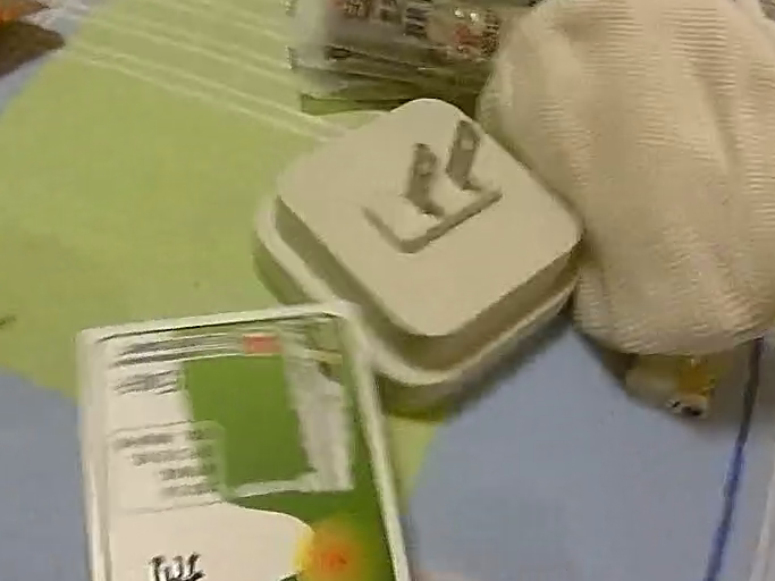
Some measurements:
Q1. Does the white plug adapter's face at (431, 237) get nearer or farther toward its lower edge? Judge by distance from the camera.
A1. nearer

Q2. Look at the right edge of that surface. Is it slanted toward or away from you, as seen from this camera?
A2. away

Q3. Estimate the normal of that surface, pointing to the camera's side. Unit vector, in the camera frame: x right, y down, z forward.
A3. (0.15, -0.54, -0.83)

